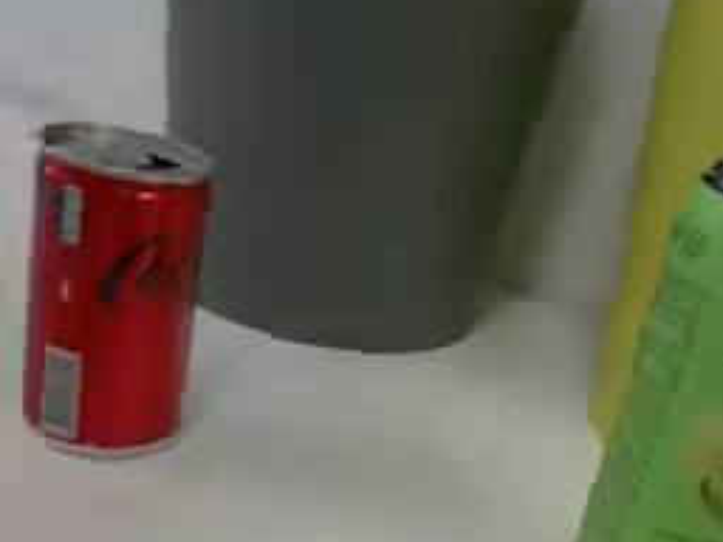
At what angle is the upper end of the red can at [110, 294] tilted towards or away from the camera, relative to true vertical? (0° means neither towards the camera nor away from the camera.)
Away from the camera by 1°.
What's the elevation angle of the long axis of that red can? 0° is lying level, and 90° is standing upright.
89°.
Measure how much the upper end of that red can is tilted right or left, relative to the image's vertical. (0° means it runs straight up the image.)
Right by 5°.
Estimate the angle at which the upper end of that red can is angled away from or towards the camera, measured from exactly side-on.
Towards the camera by 21°.
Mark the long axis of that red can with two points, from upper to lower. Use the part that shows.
[126, 130] and [95, 453]
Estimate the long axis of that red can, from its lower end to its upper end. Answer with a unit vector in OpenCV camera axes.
(0.20, -0.93, -0.31)
